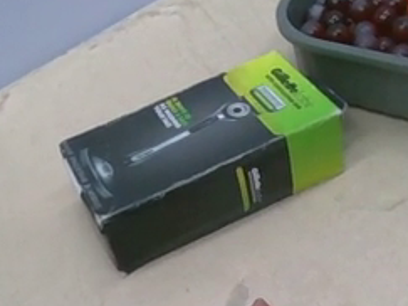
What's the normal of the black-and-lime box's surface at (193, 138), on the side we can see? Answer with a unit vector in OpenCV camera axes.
x=-0.19, y=-0.76, z=-0.62

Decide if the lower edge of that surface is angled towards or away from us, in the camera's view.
Towards

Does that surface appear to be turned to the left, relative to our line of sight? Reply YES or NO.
YES

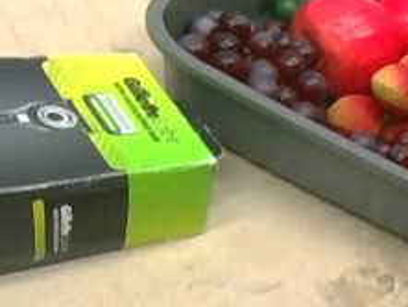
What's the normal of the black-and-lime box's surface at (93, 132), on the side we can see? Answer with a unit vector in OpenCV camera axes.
x=0.15, y=-0.77, z=-0.62

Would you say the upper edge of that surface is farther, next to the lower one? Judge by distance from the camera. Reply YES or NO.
YES

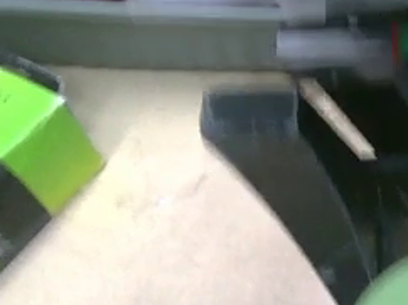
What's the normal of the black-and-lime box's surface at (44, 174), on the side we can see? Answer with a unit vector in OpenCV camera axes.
x=0.80, y=0.32, z=-0.51

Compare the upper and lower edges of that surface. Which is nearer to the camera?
Upper

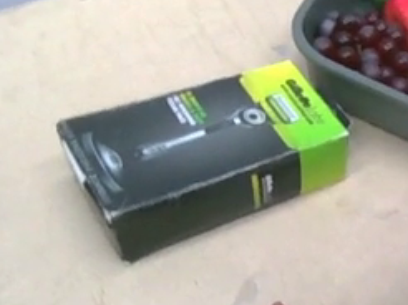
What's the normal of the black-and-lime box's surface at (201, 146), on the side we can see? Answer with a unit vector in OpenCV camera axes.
x=-0.09, y=-0.68, z=-0.73

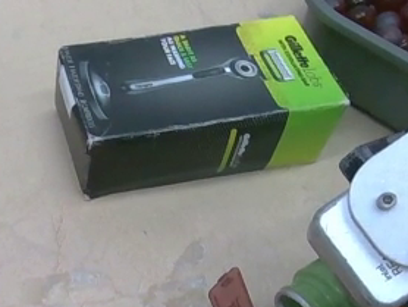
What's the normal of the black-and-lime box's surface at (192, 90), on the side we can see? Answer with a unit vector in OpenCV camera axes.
x=0.21, y=-0.71, z=-0.67

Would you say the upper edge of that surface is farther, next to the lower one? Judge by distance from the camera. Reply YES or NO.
YES

